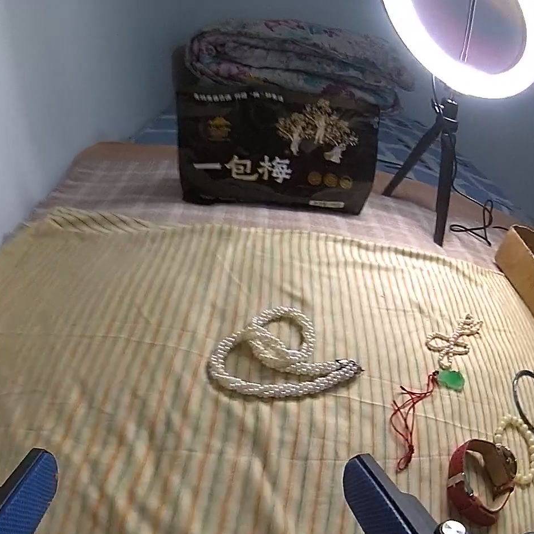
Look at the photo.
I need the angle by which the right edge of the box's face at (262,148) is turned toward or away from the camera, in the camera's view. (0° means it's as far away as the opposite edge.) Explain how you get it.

Normal (right, down, forward): x=0.14, y=0.46, z=-0.88
Result: 8 degrees away.

